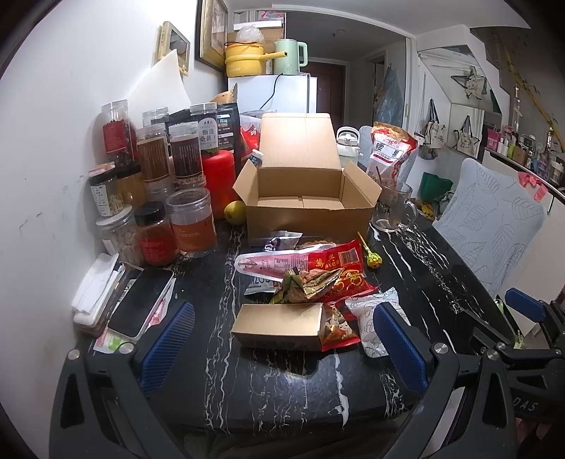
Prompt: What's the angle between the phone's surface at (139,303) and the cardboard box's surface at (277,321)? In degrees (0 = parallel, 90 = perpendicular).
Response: 17°

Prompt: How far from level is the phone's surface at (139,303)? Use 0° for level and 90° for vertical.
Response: 0°

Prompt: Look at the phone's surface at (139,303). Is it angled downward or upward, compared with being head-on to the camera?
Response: Up

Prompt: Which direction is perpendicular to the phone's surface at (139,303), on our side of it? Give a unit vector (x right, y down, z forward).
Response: [0.02, -0.84, -0.54]

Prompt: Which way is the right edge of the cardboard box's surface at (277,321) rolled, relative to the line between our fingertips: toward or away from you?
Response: Toward

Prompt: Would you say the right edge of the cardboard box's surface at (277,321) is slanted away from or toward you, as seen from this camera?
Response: Toward

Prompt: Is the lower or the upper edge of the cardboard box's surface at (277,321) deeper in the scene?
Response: Upper

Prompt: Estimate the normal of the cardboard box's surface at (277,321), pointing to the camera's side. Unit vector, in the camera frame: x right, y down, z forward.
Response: [-0.27, -0.82, -0.51]

